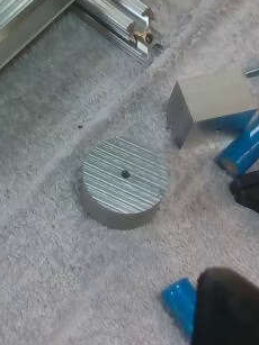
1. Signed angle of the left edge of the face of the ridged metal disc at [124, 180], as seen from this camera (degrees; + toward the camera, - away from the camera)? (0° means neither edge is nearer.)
8
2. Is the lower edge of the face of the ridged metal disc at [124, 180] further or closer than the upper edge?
Closer.
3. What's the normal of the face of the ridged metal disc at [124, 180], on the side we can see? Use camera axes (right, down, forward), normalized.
x=0.13, y=-0.39, z=-0.91
